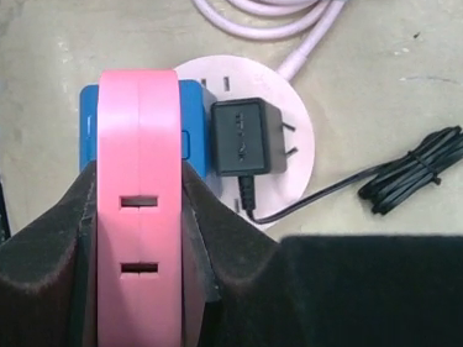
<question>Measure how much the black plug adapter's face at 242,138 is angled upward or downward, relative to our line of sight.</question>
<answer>Upward by 5°</answer>
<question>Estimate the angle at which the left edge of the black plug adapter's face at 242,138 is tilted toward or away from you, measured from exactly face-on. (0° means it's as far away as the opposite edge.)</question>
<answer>Away from me by 8°</answer>
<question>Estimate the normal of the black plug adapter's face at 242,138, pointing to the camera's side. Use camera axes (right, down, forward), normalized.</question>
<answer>x=-0.16, y=-0.02, z=-0.99</answer>
